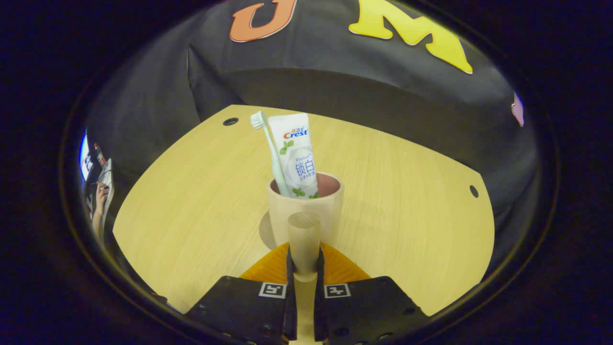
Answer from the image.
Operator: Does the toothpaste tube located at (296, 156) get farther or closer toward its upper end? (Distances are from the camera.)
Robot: closer
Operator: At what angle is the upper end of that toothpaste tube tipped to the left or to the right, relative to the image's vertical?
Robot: 13° to the left
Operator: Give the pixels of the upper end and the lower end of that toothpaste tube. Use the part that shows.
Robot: (286, 113) and (306, 200)
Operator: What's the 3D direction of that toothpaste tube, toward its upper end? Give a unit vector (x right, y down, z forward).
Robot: x=-0.17, y=-0.90, z=-0.39
